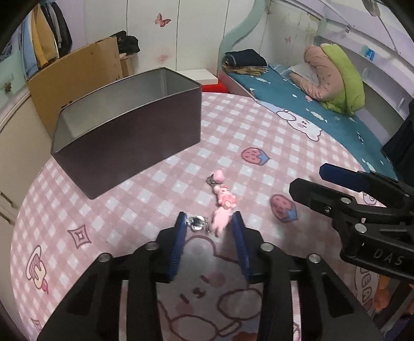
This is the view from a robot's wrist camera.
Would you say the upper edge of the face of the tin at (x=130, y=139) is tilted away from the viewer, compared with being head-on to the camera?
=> nope
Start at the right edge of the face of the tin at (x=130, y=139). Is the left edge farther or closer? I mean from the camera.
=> closer
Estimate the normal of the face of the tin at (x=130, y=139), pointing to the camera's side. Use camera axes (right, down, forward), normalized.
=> (0.60, 0.65, -0.46)
